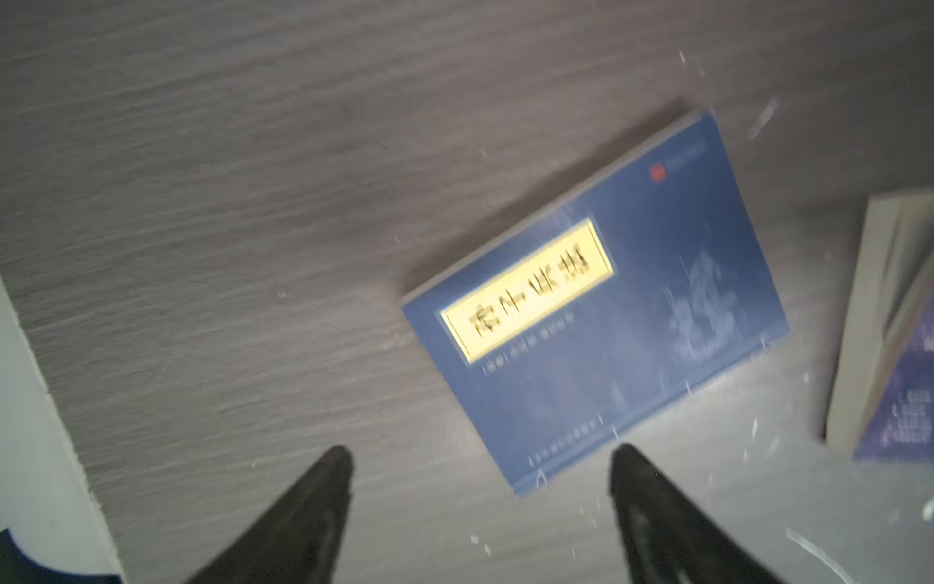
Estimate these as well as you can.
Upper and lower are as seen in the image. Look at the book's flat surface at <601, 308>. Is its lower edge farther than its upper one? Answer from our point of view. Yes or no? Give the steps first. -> Normal (right, down, forward): x=0.01, y=0.19, z=-0.98
Result: yes
